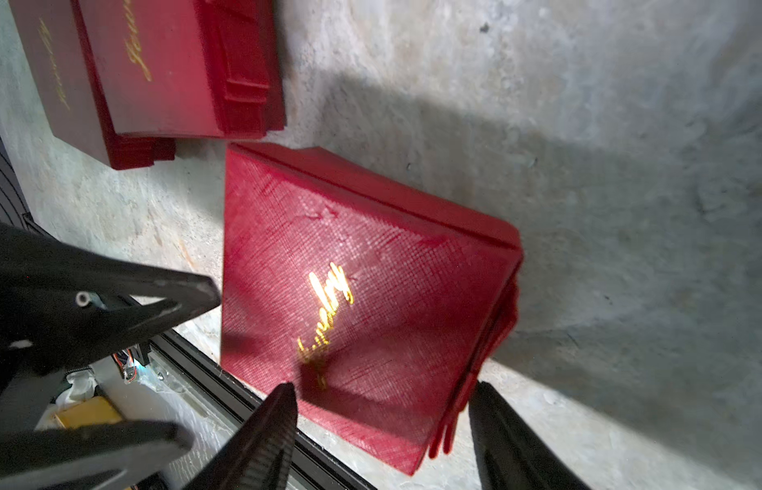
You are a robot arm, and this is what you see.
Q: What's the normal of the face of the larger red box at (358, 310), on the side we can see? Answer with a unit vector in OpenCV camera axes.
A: (-0.30, 0.29, -0.91)
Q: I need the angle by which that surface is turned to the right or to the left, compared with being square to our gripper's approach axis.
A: to the left by 18 degrees
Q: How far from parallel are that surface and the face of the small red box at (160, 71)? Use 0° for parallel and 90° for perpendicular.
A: 10 degrees
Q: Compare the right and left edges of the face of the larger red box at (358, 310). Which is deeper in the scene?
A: the left edge
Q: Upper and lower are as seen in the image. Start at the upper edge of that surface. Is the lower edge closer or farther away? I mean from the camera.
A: farther away
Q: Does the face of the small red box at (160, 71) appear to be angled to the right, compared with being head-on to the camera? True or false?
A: false
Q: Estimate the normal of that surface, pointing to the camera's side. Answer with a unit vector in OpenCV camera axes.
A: (-0.47, 0.28, -0.84)
